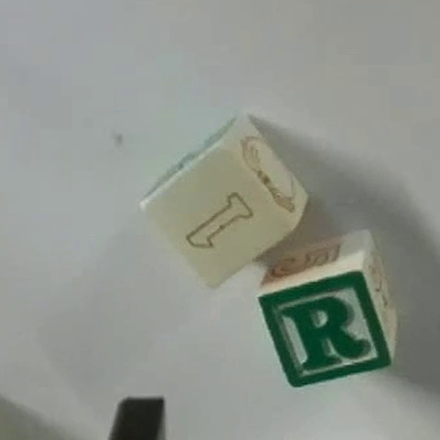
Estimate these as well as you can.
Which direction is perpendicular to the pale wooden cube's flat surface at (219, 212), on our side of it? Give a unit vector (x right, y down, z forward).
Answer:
x=-0.17, y=0.33, z=-0.93
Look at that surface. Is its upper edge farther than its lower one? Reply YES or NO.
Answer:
NO
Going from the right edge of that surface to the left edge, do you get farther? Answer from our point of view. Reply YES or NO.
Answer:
YES
